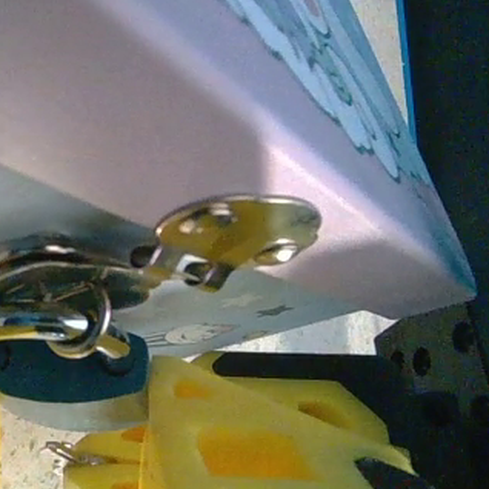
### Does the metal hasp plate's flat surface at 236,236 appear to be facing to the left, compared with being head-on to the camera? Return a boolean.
false

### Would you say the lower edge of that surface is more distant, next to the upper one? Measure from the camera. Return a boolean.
true

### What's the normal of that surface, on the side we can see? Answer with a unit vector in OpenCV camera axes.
x=0.27, y=0.87, z=-0.41

